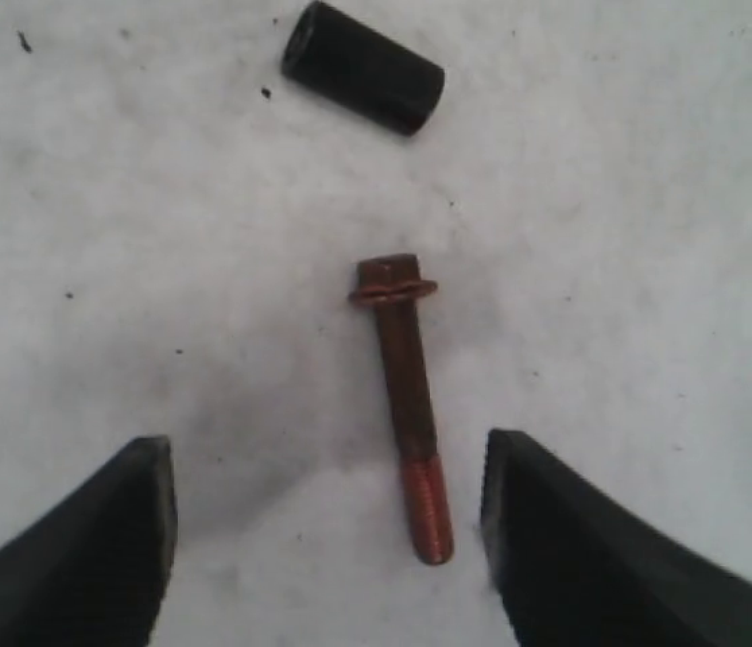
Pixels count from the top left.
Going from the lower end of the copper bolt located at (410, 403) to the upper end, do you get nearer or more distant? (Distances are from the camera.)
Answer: Nearer.
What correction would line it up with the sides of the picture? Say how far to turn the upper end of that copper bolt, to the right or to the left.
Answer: Turn it right by 9 degrees.
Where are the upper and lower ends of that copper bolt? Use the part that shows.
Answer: (386, 256) and (436, 563)
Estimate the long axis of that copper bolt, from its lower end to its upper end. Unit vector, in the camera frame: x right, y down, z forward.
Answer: [-0.16, -0.97, -0.17]
